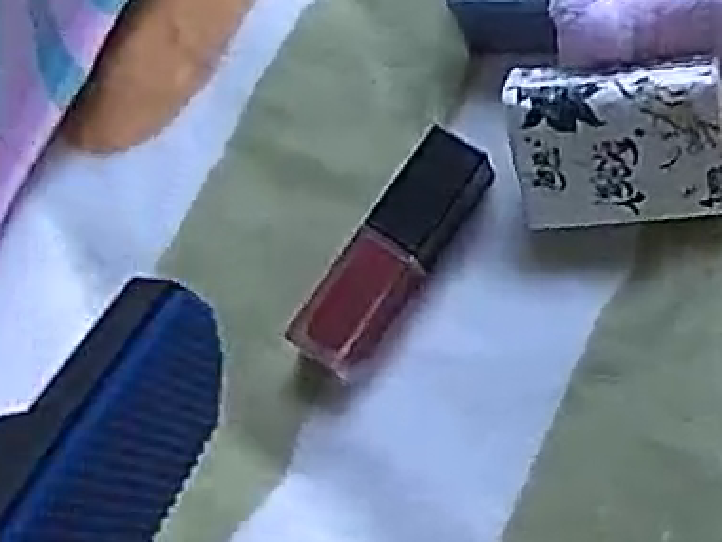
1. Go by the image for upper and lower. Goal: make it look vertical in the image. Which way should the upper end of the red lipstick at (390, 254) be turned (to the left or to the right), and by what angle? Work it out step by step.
Ends: upper (469, 144); lower (312, 364)
Result: turn it 35 degrees left
